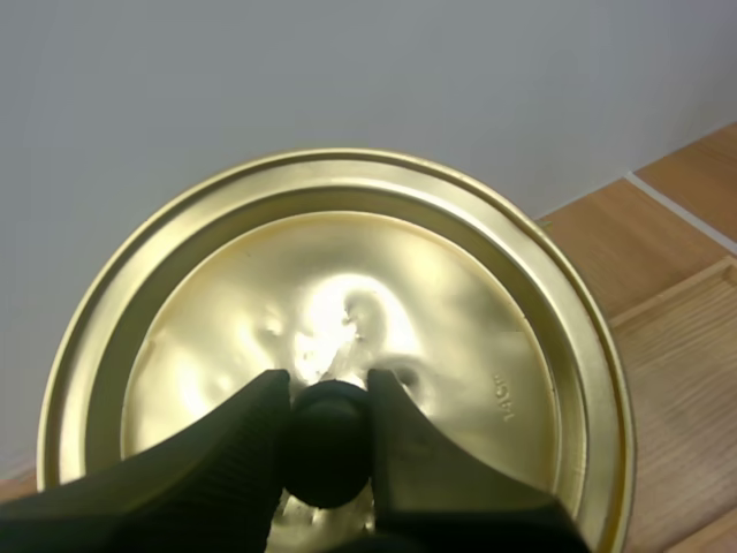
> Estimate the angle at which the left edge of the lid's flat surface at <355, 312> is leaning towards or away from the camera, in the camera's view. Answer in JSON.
{"direction": "away", "degrees": 3}
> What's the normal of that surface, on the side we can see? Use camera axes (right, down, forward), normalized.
x=-0.03, y=-0.15, z=-0.99
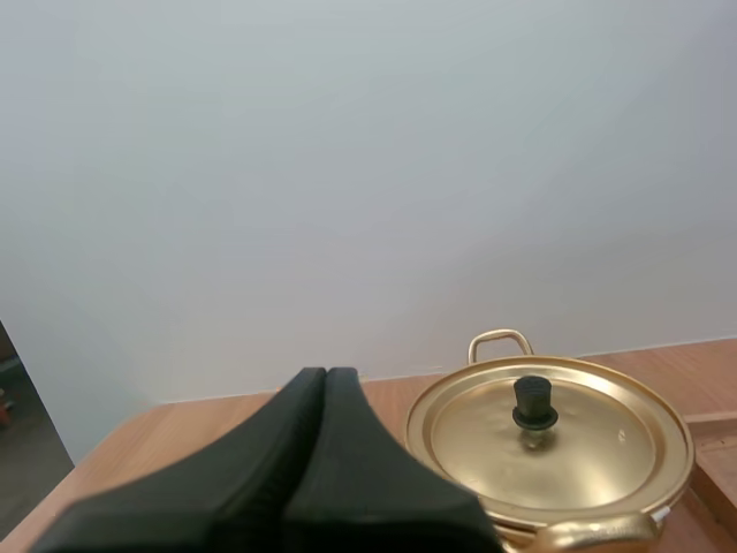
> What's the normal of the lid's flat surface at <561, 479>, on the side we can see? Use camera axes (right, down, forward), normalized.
x=-0.14, y=-0.95, z=-0.28
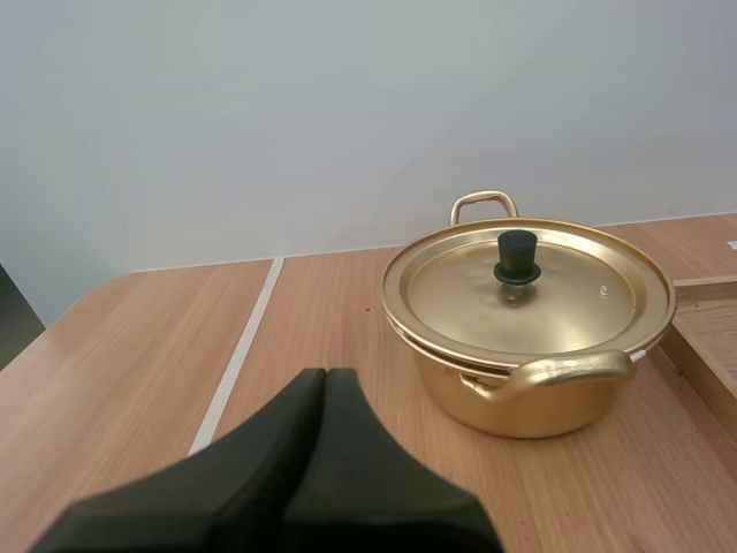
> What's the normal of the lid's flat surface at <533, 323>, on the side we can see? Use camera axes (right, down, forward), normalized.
x=-0.12, y=-0.86, z=-0.50
